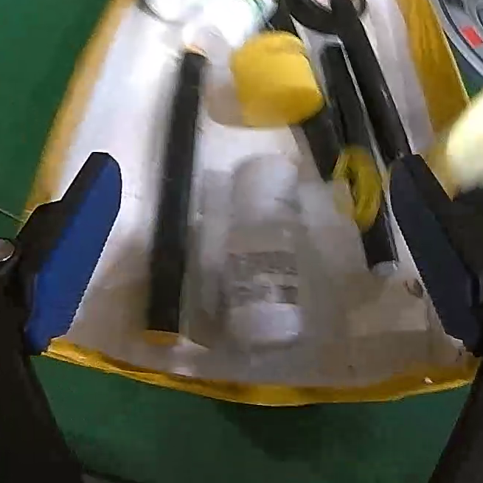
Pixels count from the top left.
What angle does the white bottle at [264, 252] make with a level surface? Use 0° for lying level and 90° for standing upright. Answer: 10 degrees
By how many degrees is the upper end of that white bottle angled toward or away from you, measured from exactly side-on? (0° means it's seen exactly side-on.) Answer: 30 degrees away from me
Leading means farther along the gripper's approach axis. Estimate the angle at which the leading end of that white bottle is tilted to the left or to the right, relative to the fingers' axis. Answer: 2 degrees to the right
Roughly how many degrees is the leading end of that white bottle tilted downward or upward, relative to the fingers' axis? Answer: 19 degrees upward
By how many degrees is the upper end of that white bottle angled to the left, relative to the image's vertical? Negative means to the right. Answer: -1
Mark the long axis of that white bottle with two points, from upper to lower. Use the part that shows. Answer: [266, 155] and [262, 348]
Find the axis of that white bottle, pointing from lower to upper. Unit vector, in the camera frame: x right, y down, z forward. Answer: [0.05, -0.87, 0.50]
